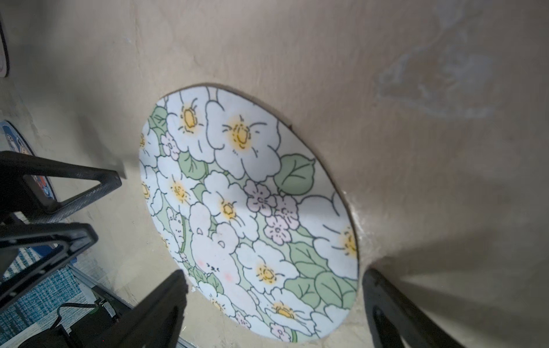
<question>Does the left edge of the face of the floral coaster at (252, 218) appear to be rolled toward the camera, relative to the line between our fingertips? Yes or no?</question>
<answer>no</answer>
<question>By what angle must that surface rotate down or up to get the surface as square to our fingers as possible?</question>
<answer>turn it 2° down</answer>
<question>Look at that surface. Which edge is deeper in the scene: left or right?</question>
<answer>left</answer>
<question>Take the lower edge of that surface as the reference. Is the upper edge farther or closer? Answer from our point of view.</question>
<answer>closer</answer>
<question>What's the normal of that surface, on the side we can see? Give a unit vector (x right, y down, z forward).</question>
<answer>x=-0.47, y=0.37, z=-0.80</answer>
